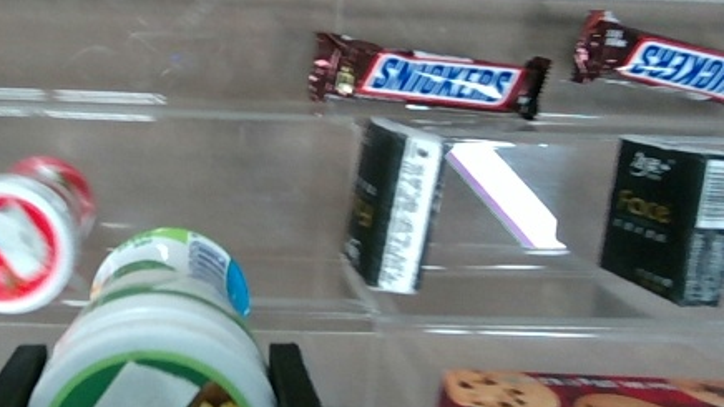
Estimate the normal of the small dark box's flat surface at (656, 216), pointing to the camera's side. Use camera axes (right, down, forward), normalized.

[-0.92, -0.03, -0.38]

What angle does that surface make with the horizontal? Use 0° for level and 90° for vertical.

84 degrees

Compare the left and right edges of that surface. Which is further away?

left

